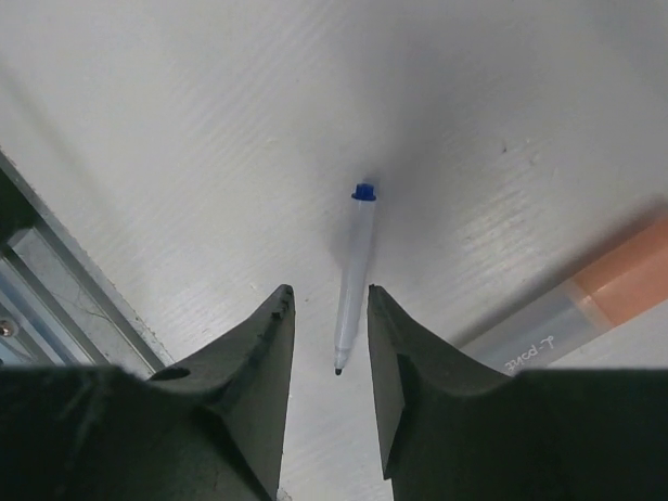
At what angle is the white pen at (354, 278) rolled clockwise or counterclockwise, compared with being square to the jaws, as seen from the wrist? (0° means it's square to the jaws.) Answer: Clockwise by 9 degrees
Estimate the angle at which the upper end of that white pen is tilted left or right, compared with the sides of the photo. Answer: Right by 9 degrees
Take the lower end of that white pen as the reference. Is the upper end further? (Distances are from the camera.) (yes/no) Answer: No
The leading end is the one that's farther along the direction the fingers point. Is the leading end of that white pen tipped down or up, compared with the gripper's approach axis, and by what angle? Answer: Up by 59 degrees
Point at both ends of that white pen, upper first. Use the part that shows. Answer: (369, 184) and (338, 374)
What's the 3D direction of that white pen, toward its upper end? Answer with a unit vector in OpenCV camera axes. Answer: [0.13, -0.93, -0.34]
